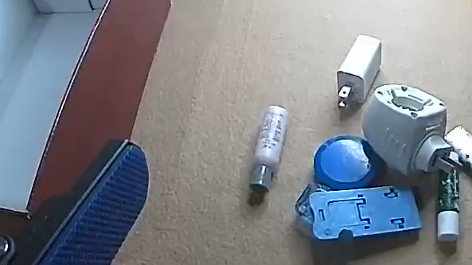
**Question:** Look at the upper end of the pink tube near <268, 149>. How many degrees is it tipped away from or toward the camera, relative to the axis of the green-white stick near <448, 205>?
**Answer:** 5° toward

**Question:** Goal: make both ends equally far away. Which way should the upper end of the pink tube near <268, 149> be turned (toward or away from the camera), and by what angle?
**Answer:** turn it 25° toward the camera

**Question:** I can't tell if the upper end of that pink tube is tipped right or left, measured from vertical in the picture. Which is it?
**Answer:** right

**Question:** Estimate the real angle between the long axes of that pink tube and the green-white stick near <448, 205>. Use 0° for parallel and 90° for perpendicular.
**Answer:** 6°

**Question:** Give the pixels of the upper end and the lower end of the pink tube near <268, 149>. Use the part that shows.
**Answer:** <277, 105> and <259, 193>

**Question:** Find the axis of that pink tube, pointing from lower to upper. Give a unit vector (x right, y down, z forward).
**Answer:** (0.24, -0.87, 0.43)

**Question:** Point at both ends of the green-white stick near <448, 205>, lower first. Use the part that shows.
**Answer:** <447, 242> and <449, 167>

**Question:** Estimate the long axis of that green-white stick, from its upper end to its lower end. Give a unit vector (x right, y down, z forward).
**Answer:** (-0.28, 0.82, -0.51)

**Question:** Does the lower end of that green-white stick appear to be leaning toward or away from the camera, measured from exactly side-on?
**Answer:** toward

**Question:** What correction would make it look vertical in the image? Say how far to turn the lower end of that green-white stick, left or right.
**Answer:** turn it 1° right

